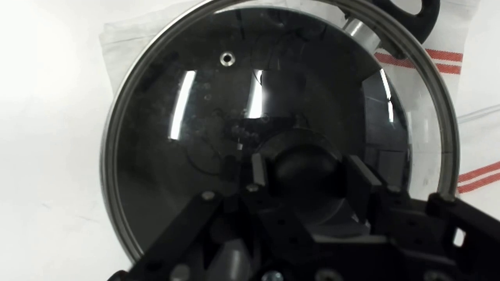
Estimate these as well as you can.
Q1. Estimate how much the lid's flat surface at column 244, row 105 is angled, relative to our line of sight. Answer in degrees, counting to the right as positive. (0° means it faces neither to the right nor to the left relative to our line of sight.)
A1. 2

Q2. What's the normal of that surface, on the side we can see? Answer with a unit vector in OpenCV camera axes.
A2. x=0.05, y=0.07, z=-1.00

